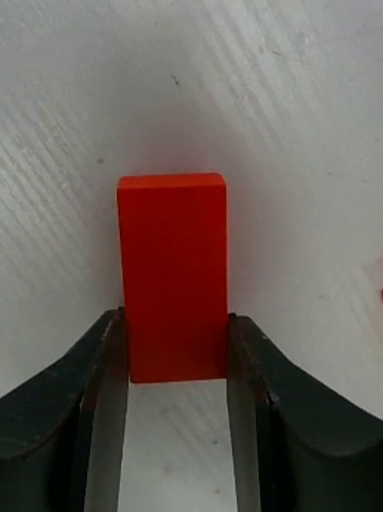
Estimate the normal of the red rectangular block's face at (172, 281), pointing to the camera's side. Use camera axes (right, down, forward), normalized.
(0.08, 0.32, -0.94)
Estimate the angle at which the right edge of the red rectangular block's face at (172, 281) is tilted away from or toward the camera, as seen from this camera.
3° away
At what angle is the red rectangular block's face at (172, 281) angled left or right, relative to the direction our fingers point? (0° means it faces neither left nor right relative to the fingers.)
5° right
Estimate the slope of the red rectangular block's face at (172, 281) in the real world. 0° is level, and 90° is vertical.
2°
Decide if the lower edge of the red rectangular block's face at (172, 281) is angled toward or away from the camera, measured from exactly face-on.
away
